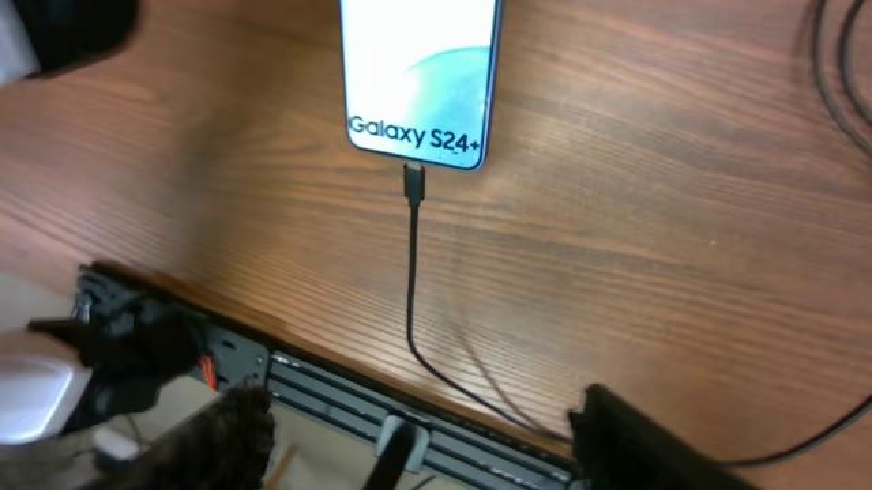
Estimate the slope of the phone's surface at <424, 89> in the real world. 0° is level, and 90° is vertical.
20 degrees
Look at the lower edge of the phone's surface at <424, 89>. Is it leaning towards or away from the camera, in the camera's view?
away
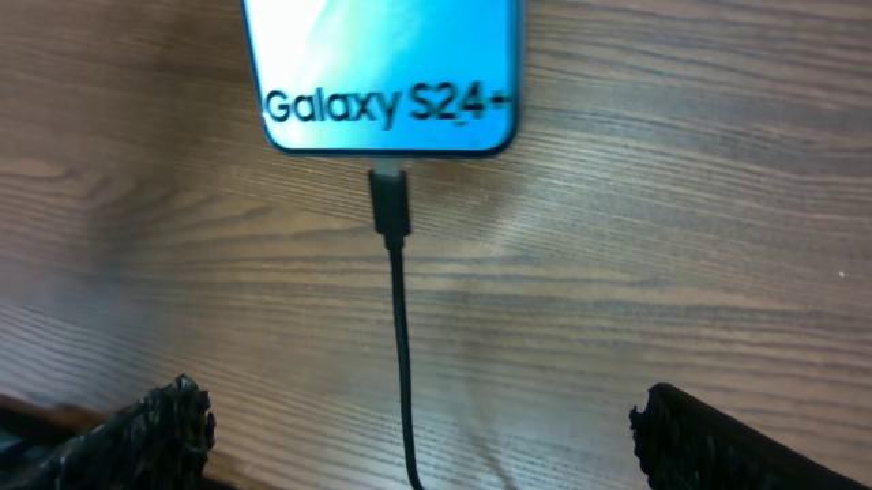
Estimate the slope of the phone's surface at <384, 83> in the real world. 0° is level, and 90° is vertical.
21 degrees
